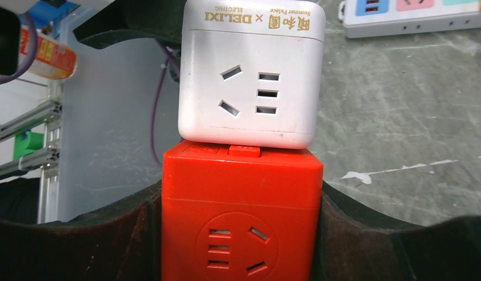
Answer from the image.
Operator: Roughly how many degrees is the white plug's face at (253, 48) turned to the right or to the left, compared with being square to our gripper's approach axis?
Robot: left by 1 deg
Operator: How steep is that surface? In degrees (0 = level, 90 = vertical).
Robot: 30 deg
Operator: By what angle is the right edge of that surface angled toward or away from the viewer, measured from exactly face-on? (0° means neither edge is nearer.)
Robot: toward by 1 deg
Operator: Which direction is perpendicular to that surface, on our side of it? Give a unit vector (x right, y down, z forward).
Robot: [-0.07, 0.10, -0.99]
